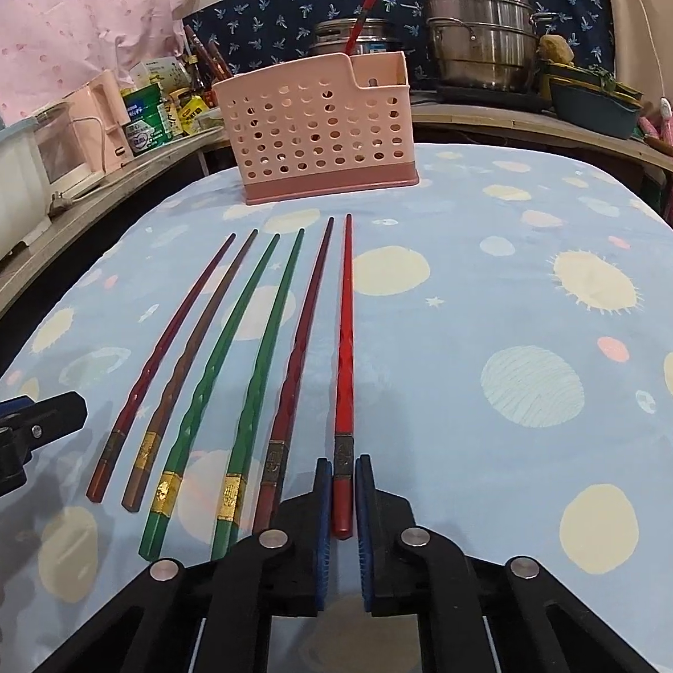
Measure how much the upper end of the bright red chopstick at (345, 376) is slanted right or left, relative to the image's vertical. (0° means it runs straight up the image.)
1° right.
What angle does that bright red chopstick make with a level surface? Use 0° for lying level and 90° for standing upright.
0°.
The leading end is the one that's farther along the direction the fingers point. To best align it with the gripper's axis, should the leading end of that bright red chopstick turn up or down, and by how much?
Turn it 36° down.
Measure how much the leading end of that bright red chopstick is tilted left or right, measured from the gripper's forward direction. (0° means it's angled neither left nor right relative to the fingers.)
1° right.
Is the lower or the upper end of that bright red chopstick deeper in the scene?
The upper end.
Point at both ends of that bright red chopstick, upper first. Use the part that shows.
(349, 214) and (341, 539)
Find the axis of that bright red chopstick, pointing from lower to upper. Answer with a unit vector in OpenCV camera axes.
(0.04, -0.68, 0.73)
